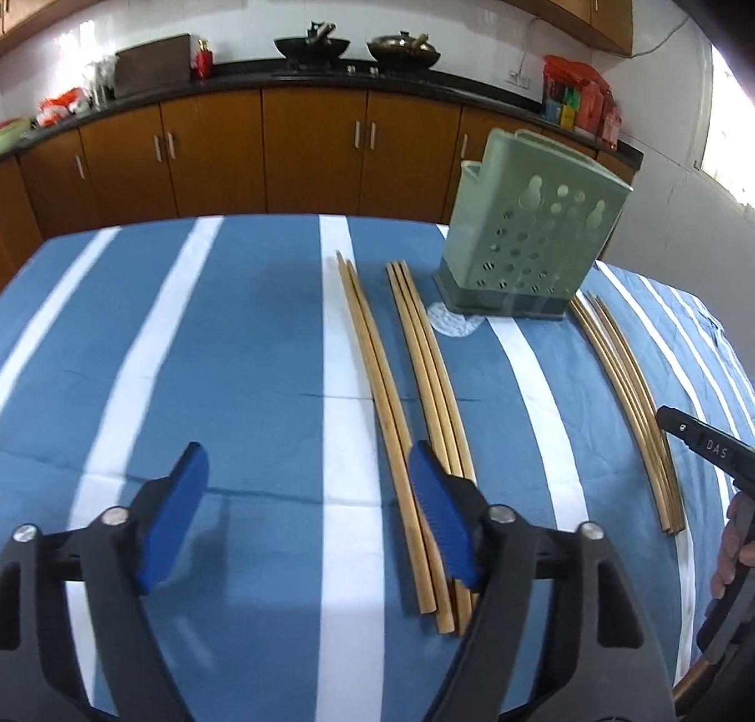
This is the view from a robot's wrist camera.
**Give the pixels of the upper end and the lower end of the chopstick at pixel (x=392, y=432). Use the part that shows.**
(x=343, y=252) and (x=427, y=613)

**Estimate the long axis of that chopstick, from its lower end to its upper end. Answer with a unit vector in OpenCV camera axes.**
x=-0.21, y=-0.76, z=0.62

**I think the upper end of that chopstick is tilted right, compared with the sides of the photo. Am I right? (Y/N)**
N

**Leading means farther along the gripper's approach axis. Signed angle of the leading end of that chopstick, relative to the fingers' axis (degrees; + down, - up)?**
-35

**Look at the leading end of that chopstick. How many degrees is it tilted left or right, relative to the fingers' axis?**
Left by 6 degrees.

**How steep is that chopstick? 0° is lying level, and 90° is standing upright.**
0 degrees.

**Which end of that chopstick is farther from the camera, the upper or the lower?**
The upper end.

